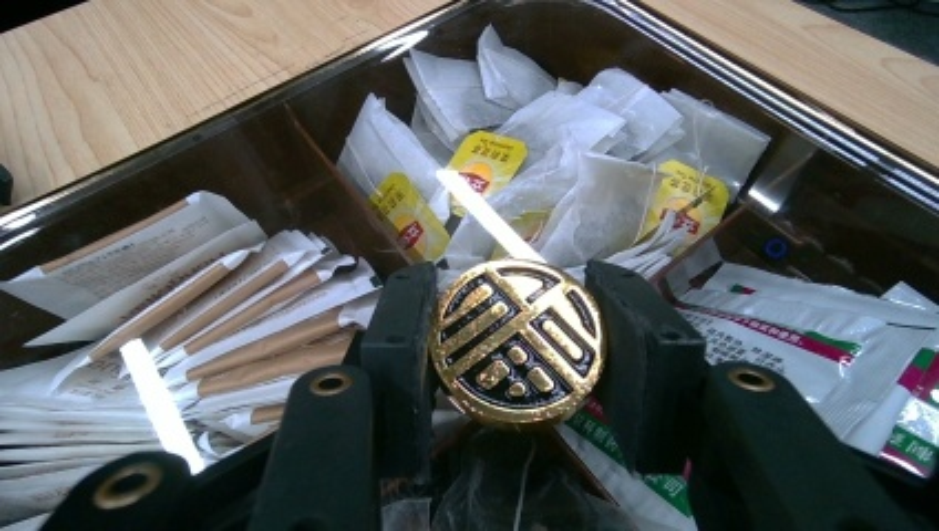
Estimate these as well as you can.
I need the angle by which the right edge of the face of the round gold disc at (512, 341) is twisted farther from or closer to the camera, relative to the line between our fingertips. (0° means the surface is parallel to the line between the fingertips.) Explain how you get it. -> Normal (right, down, forward): x=-0.08, y=-0.54, z=-0.84
Line between the fingertips: x=1.00, y=0.01, z=0.01
Result: 5 degrees closer to the camera.
